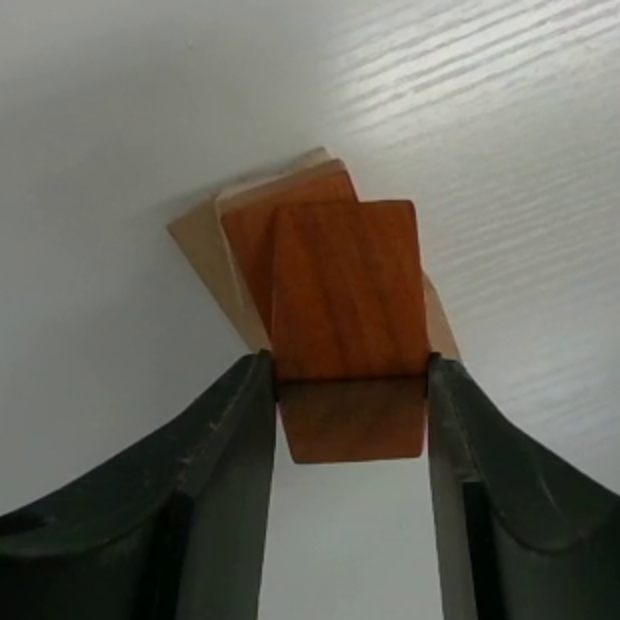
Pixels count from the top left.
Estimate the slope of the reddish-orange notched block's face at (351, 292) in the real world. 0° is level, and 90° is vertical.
35 degrees
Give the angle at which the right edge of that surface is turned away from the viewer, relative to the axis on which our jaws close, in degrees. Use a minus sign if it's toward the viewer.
3
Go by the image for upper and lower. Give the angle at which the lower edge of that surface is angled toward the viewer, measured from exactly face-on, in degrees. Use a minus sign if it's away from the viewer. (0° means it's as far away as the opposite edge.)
20
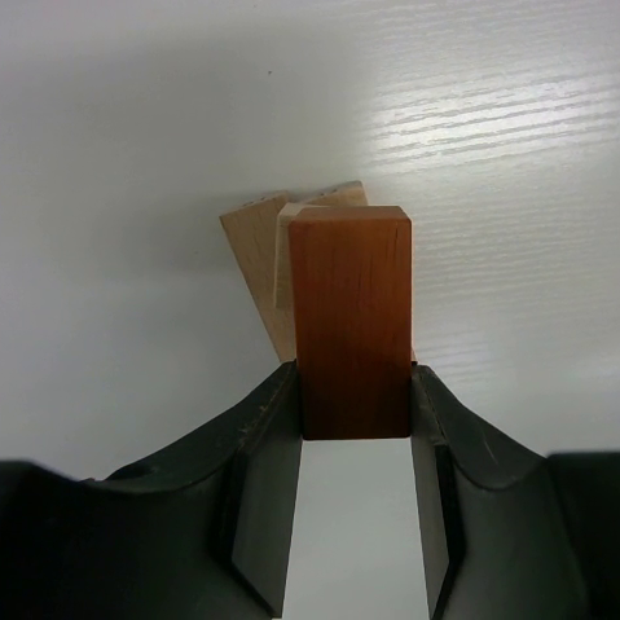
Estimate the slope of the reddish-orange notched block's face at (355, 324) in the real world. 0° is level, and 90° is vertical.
3 degrees
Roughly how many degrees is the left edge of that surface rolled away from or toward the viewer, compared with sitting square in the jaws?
toward by 2 degrees
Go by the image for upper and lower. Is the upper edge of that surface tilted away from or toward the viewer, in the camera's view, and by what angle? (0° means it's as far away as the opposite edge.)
toward by 19 degrees
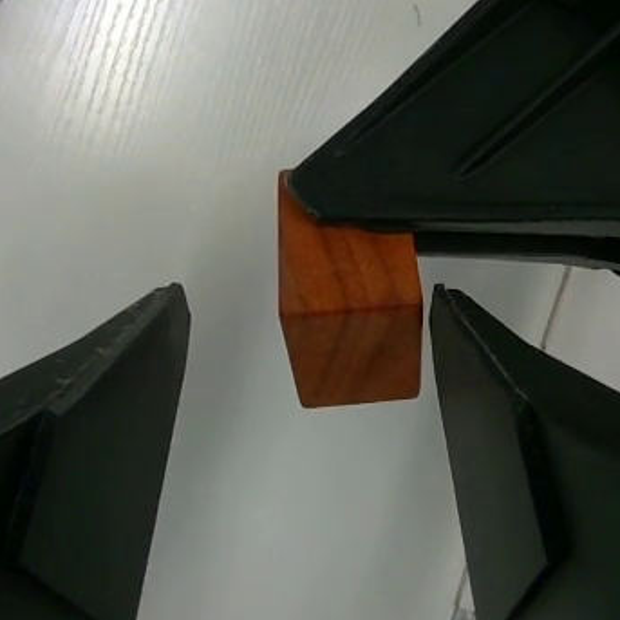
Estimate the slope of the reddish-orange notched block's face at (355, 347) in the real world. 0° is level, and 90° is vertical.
44 degrees
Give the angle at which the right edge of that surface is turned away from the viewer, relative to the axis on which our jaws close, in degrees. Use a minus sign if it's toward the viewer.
0
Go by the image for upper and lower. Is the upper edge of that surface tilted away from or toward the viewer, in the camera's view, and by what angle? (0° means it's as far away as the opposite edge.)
toward by 56 degrees
